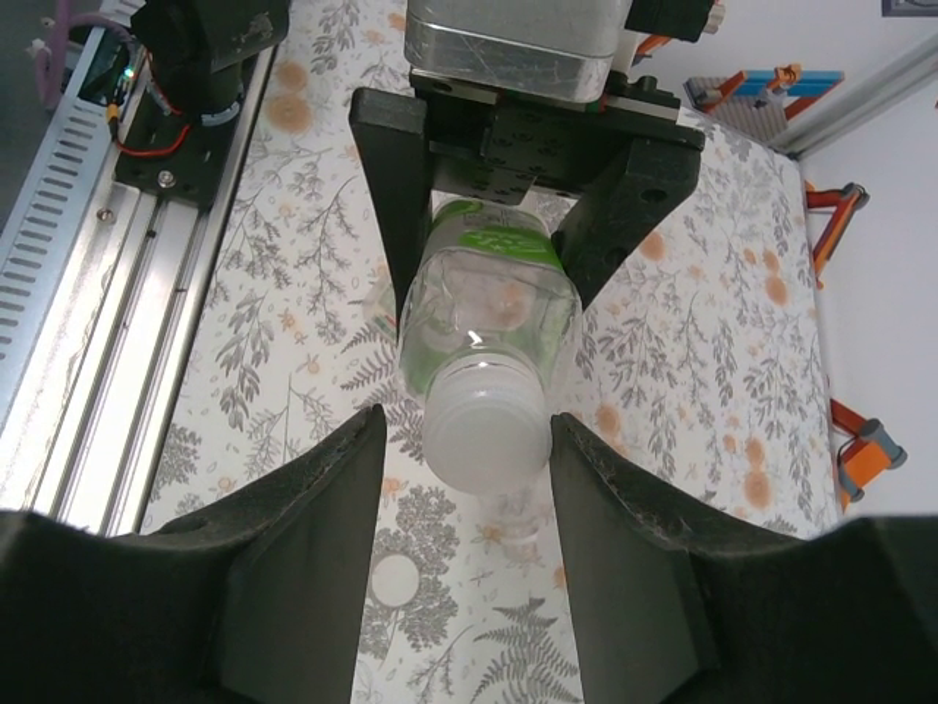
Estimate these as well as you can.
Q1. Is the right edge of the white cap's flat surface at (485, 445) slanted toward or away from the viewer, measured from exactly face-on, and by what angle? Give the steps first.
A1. Normal (right, down, forward): [0.00, 0.48, -0.88]
Result: away by 2 deg

